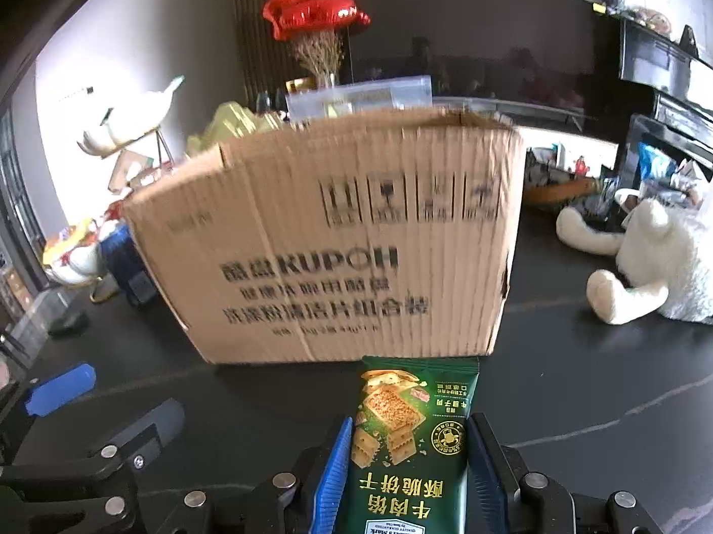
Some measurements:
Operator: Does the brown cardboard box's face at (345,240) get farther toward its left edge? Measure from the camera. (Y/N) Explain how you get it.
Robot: Normal (right, down, forward): (-0.11, 0.58, -0.81)
Result: Y
